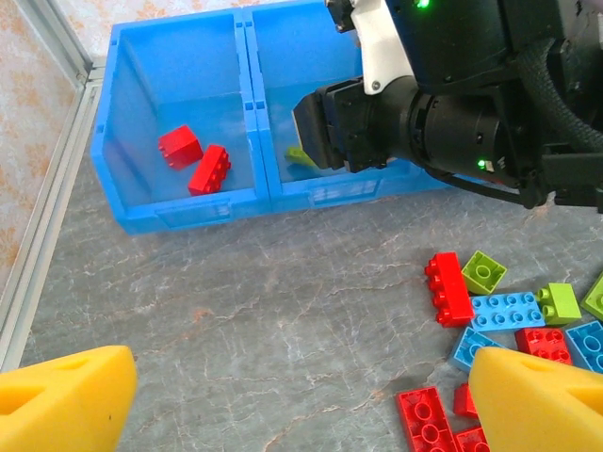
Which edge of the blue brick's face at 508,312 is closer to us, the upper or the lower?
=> The lower edge.
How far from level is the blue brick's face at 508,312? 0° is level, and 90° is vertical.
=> 1 degree.
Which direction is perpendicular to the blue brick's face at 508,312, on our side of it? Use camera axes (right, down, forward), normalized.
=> [-0.05, -0.51, -0.86]
